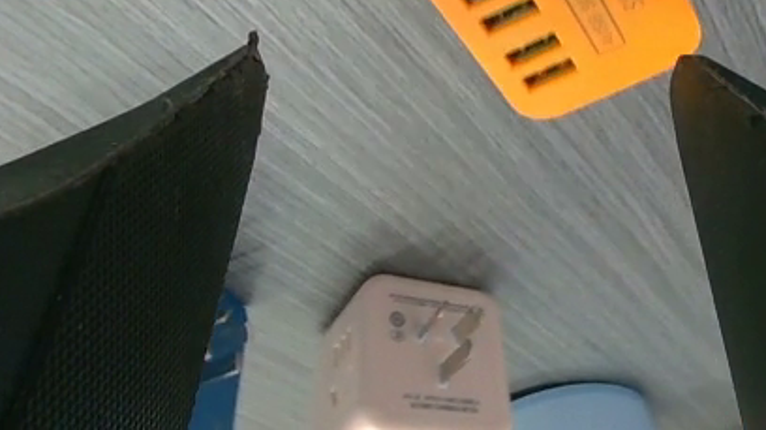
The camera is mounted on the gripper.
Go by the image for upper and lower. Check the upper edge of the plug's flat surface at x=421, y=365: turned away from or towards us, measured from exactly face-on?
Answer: away from us
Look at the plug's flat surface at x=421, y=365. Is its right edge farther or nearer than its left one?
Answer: farther
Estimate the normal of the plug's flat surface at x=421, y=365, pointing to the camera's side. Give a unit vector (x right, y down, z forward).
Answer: x=0.37, y=-0.55, z=-0.75
